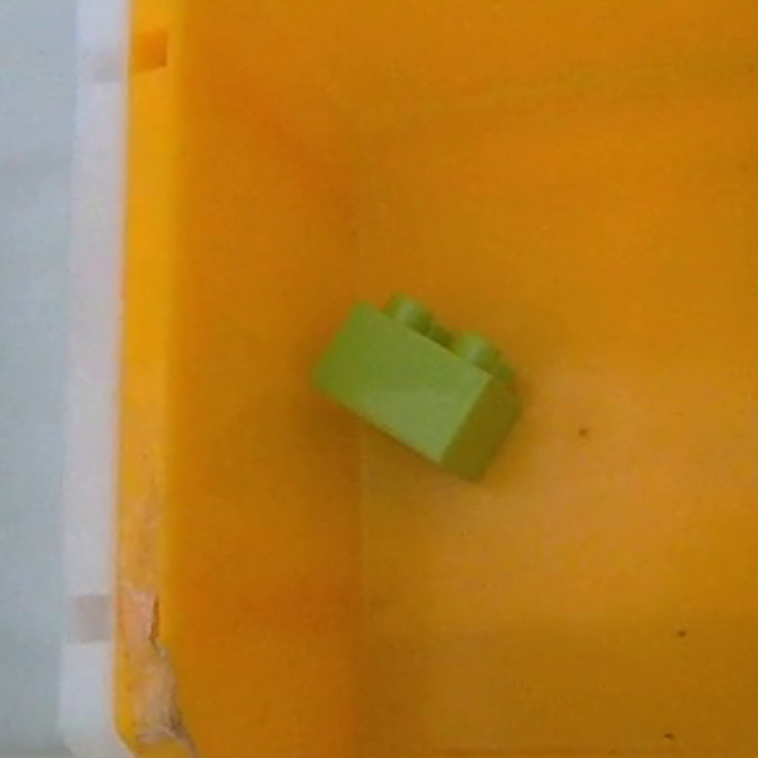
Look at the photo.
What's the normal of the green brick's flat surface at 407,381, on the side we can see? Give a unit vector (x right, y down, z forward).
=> x=-0.28, y=-0.19, z=-0.94
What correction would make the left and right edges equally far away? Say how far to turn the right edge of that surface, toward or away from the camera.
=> Turn it away from the camera by 15 degrees.
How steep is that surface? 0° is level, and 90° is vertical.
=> 1 degree.
